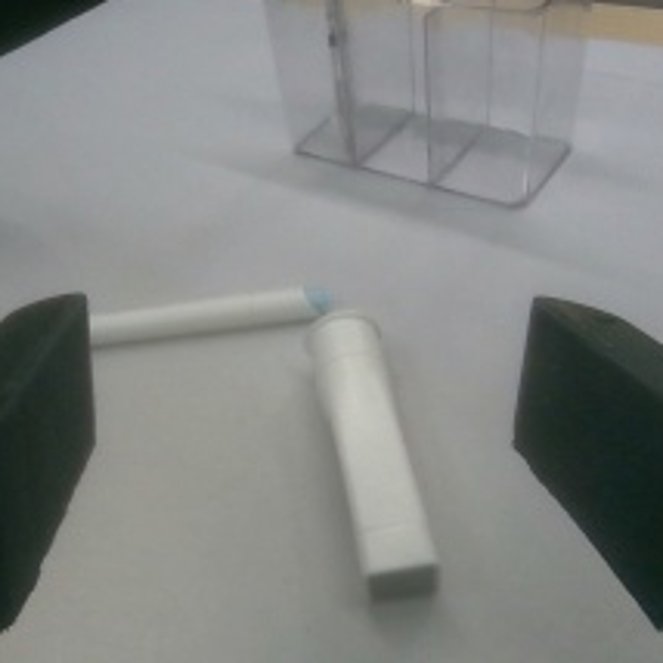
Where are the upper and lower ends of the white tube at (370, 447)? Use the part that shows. (338, 312) and (405, 597)
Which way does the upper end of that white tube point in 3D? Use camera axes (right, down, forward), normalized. [-0.15, -0.72, 0.68]
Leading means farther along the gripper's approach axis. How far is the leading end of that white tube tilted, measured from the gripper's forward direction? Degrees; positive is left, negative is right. 4
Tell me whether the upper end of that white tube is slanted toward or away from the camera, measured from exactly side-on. Away from the camera
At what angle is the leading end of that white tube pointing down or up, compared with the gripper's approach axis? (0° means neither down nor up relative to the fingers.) 25 degrees up
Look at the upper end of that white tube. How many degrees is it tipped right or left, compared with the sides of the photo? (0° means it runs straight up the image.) 13 degrees left
